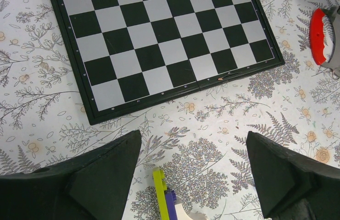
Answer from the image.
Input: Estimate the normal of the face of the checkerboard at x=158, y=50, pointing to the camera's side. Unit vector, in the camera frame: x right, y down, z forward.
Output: [0.07, -0.15, -0.99]
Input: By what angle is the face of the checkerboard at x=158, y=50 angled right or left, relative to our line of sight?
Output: 2 deg right
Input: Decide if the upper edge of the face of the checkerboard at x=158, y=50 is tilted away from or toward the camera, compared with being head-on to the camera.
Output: away
